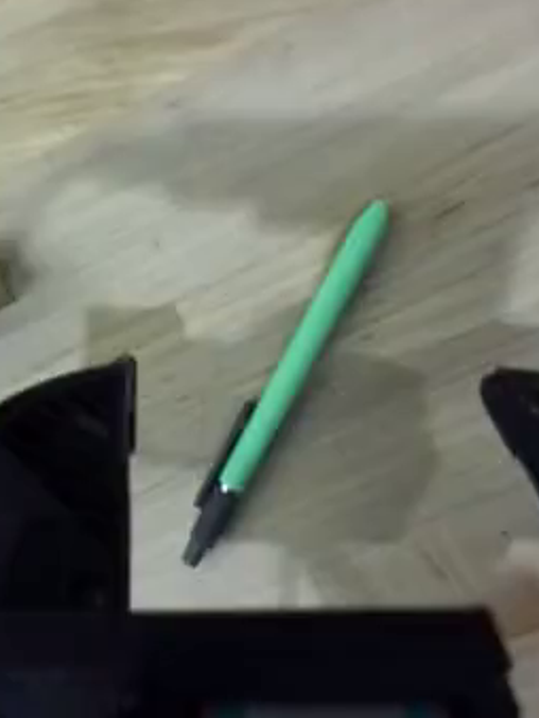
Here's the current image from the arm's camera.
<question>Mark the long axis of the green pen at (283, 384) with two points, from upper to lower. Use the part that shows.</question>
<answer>(384, 203) and (184, 561)</answer>
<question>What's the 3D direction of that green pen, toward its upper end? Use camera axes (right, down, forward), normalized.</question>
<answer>(0.48, -0.87, -0.07)</answer>
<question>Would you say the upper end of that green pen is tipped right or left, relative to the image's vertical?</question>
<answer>Right.</answer>
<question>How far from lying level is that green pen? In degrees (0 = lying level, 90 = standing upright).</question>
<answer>0 degrees.</answer>
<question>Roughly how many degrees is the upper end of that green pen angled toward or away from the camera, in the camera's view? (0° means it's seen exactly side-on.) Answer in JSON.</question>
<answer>{"direction": "toward", "degrees": 6}</answer>
